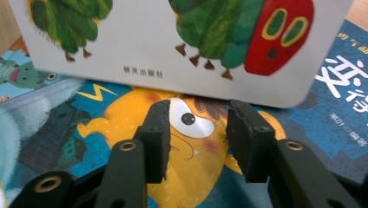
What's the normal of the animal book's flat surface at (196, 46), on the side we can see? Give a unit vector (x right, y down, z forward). x=-0.16, y=0.51, z=-0.85
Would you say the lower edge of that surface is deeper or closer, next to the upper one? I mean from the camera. Deeper.
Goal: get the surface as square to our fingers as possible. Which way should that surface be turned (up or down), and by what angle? Turn it 13° up.
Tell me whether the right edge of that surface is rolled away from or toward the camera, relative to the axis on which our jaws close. Toward the camera.
